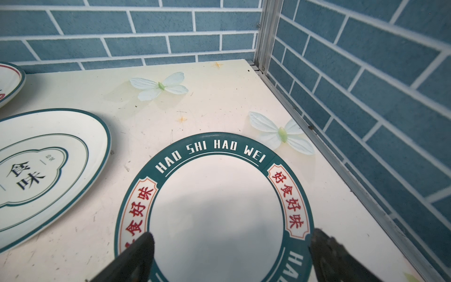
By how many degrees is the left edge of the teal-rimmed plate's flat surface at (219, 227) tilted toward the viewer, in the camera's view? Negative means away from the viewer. 2
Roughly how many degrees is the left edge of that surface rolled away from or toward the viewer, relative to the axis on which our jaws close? Toward by 4°
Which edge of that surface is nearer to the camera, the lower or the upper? Lower
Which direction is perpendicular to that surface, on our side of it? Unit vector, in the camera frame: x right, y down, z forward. (0.06, -0.69, -0.72)
